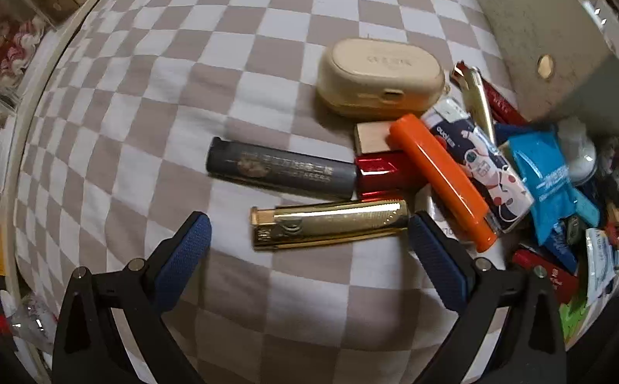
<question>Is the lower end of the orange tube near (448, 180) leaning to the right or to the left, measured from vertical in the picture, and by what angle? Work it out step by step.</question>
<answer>Ends: lower (491, 246); upper (398, 117)
Result: right by 36 degrees</answer>
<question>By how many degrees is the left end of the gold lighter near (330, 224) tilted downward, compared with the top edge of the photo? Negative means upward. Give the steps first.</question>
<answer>Ends: left (251, 230); right (408, 212)
Result: 7</answer>
